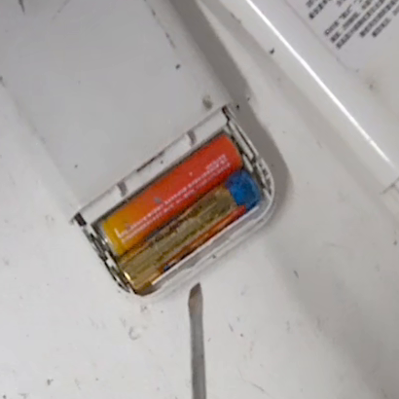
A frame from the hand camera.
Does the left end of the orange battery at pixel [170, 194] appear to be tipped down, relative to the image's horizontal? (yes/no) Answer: Yes.
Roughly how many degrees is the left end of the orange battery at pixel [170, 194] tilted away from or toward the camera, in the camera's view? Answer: 3 deg toward the camera.
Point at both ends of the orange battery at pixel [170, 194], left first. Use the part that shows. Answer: [106, 243] and [235, 146]
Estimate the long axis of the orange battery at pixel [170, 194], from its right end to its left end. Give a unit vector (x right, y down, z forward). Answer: [-0.82, 0.57, -0.09]
